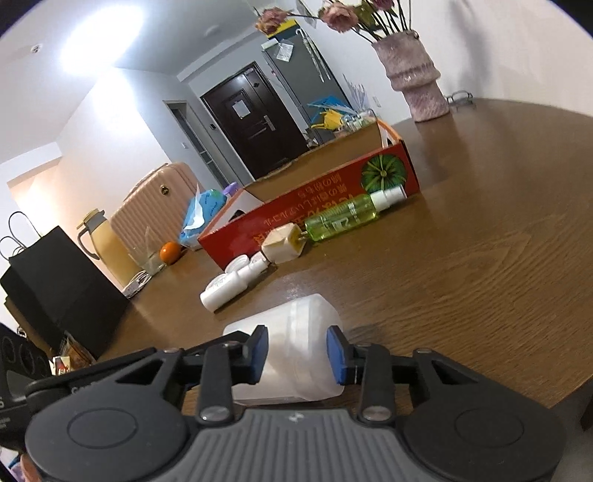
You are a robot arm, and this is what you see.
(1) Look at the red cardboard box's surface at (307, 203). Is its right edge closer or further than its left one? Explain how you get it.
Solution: Normal (right, down, forward): (-0.16, 0.52, -0.84)
Result: Closer.
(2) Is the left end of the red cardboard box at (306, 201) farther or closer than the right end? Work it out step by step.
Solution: Ends: left (206, 254); right (407, 154)
Axis, right to left (right, down, forward): (-0.83, 0.38, 0.40)
Result: Farther.
